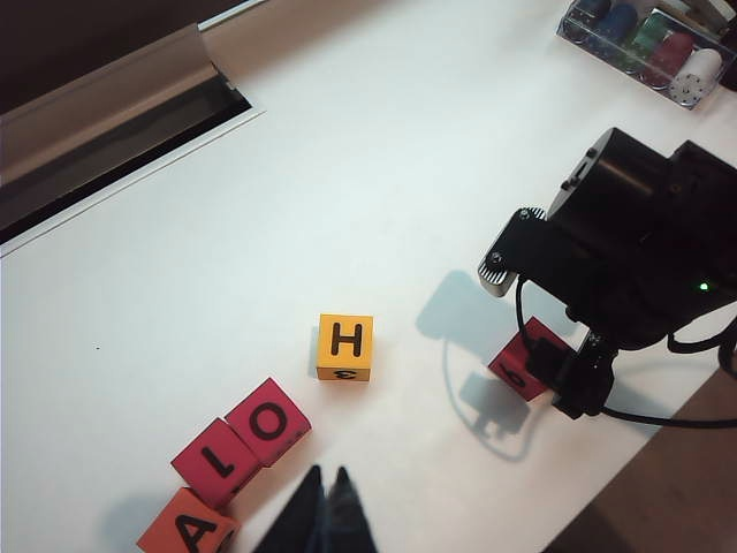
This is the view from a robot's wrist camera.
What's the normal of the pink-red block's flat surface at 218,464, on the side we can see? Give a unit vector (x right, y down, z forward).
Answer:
(0.02, -0.40, -0.92)
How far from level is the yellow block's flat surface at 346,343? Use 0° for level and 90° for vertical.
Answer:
4 degrees.
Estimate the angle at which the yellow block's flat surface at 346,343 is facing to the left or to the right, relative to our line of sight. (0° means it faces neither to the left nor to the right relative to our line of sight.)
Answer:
5 degrees to the left.
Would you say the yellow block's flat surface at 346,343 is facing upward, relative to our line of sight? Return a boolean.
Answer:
True
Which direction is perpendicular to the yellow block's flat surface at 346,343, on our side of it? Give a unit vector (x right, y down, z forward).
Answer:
(-0.04, -0.37, -0.93)
